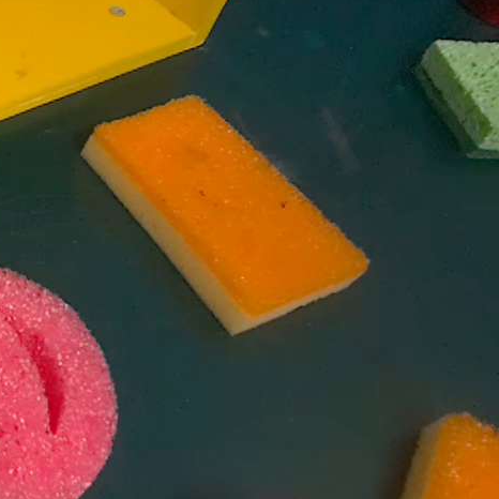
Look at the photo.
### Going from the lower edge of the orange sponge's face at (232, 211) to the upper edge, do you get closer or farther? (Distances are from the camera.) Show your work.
Normal (right, down, forward): x=0.44, y=-0.57, z=-0.70
Result: Farther

